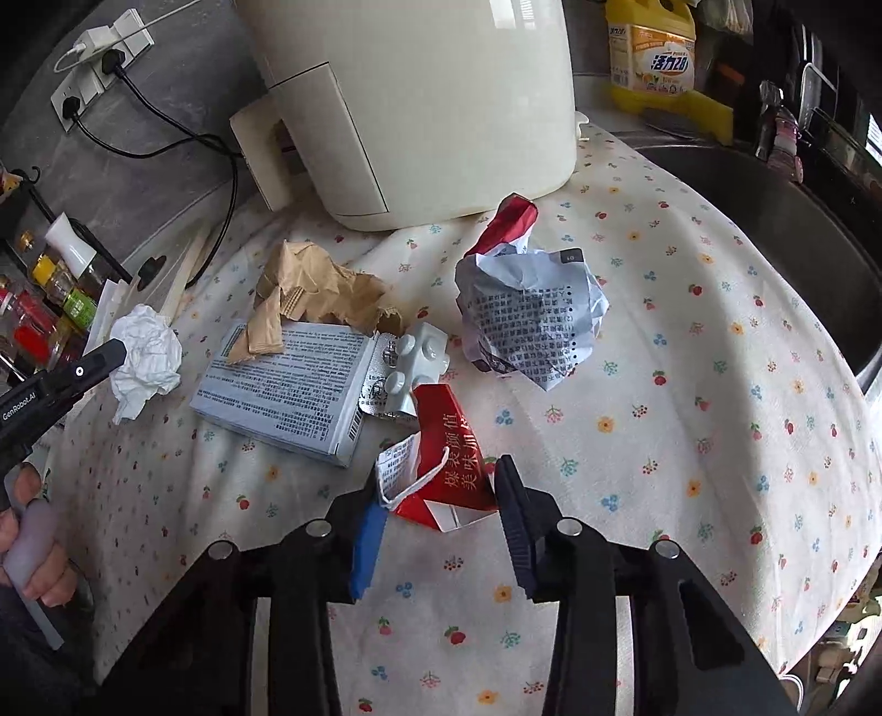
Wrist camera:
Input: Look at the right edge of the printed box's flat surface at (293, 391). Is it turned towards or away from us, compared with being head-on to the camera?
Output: towards
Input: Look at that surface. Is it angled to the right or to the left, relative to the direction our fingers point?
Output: left
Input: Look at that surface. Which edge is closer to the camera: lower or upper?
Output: lower
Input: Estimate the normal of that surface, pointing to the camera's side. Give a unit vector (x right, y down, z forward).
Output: x=-0.15, y=-0.52, z=-0.84
